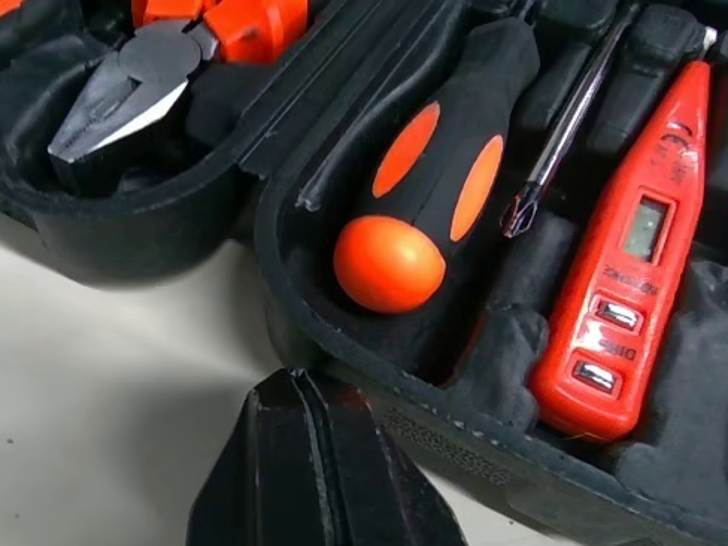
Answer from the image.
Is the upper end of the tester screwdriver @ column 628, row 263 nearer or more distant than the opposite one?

More distant

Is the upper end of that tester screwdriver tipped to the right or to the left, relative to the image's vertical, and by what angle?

20 deg to the right

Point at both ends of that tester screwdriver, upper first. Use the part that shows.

column 701, row 60 and column 568, row 435

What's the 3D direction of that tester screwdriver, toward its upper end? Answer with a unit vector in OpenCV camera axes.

(0.41, -0.71, 0.57)

